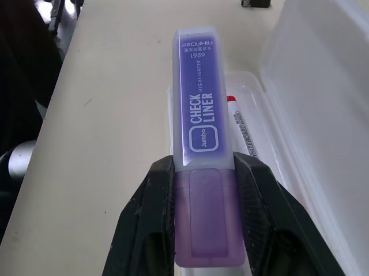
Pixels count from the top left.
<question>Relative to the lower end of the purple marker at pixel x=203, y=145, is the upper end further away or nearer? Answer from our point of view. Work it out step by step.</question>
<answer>Ends: upper x=196, y=28; lower x=210, y=267
Axis, lower to upper (right, down, forward): x=-0.03, y=-0.93, z=0.37
Result: Further away</answer>
